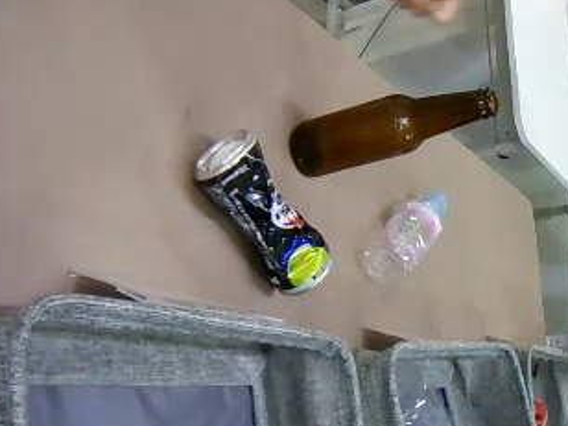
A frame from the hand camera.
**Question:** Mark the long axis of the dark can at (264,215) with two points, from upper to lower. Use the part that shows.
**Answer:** (214,144) and (315,285)

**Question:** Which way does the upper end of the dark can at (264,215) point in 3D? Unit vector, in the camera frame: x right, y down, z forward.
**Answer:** (-0.51, -0.70, -0.50)

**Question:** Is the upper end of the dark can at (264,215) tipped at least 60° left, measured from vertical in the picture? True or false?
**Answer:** False.

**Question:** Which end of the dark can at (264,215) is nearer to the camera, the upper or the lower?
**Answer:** Upper.

